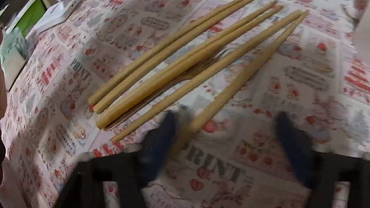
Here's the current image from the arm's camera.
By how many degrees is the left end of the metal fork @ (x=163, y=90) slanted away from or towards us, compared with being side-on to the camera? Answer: towards by 1°
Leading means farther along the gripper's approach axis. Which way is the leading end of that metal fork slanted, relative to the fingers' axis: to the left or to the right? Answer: right
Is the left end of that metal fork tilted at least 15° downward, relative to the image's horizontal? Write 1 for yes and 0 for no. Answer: 1
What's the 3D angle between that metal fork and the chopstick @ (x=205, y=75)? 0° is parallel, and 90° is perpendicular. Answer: 1°
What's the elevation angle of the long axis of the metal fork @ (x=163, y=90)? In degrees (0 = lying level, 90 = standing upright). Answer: 0°
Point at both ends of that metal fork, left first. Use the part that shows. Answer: (x=104, y=130) and (x=225, y=50)
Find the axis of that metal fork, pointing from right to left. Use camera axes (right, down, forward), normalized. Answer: x=-0.82, y=0.56, z=-0.06
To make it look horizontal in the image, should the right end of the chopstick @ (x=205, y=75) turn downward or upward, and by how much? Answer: turn it down by 35°
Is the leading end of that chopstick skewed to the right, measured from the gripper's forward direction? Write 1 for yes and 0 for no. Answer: 1
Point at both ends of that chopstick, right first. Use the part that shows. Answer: (x=300, y=11) and (x=112, y=140)
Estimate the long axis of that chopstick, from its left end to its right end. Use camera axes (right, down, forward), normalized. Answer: x=0.81, y=-0.58, z=0.07
